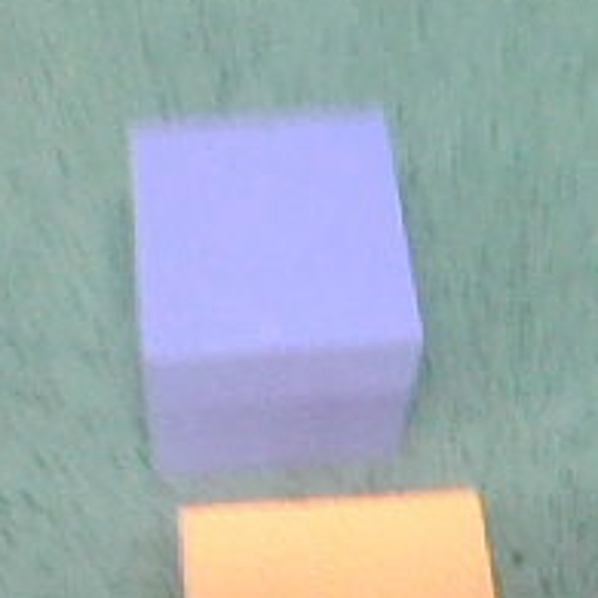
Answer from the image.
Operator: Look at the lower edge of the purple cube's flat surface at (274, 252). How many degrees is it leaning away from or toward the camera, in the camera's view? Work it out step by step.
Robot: Normal (right, down, forward): [0.03, -0.49, -0.87]
Result: 31° toward
